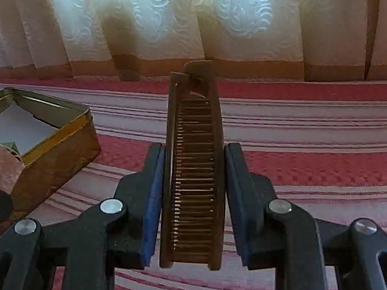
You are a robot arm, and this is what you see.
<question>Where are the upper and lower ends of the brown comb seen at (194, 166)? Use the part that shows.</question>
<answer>(195, 60) and (192, 270)</answer>
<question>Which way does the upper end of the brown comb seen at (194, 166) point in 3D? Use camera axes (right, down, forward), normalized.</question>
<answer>[0.01, -0.91, 0.42]</answer>
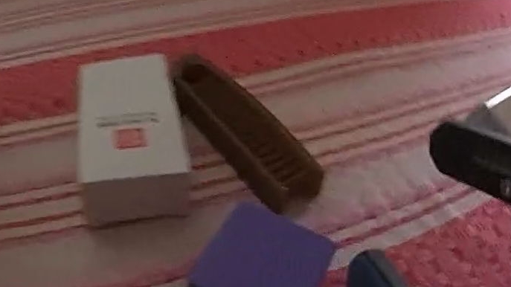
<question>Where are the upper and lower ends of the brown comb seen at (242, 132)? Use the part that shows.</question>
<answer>(176, 60) and (306, 205)</answer>
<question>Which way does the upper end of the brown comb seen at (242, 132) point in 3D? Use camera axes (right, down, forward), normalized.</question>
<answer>[-0.56, -0.62, 0.56]</answer>
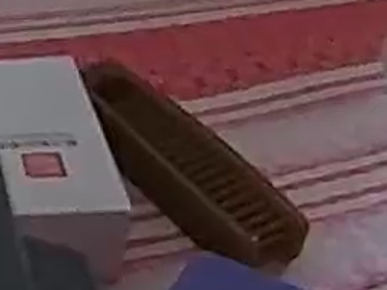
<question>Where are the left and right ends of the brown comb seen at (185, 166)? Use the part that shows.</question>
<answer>(81, 65) and (289, 268)</answer>
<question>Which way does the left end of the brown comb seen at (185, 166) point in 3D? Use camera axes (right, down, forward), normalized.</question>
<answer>[-0.60, -0.55, 0.58]</answer>
